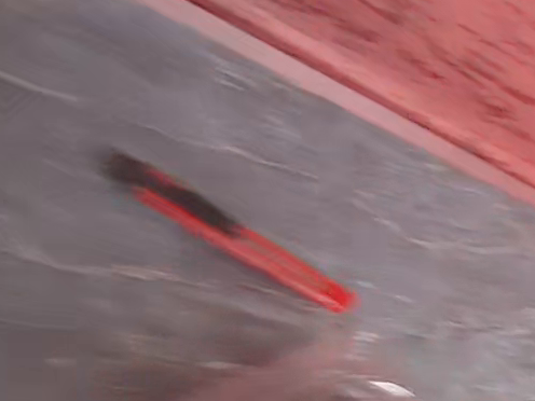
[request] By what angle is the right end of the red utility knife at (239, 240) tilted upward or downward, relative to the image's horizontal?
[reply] 31 degrees down
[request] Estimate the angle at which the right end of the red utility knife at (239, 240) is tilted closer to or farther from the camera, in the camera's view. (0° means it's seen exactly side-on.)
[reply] 6 degrees farther
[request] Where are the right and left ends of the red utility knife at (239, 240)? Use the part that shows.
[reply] (349, 307) and (106, 160)
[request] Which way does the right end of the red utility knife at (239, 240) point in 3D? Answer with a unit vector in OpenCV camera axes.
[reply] (0.86, 0.50, 0.11)
